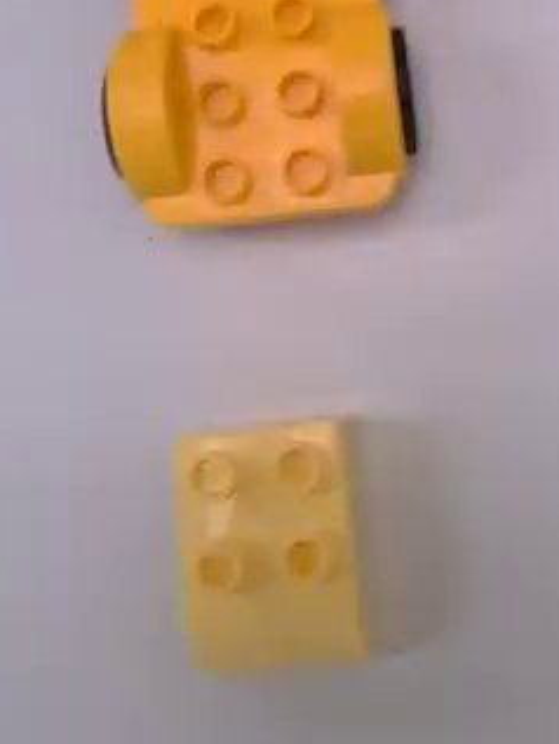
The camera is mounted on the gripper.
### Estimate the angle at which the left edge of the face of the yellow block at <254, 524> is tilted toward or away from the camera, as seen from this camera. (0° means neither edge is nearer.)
7 deg away from the camera

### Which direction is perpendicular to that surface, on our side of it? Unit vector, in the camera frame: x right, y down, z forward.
[-0.09, 0.04, -0.99]

